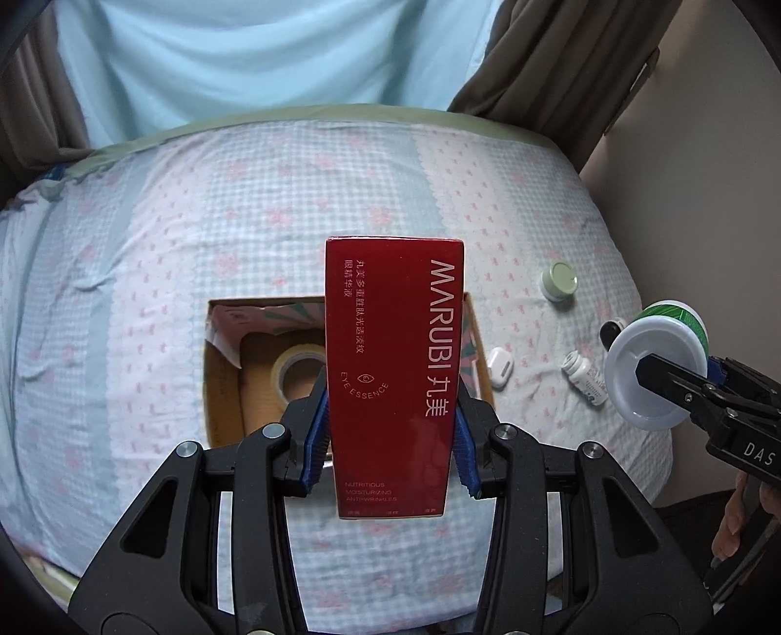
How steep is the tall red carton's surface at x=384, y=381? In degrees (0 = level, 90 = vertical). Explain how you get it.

Normal (right, down, forward): (0.05, 0.14, -0.99)
Up: (0.18, -0.32, -0.93)
Result: 28 degrees

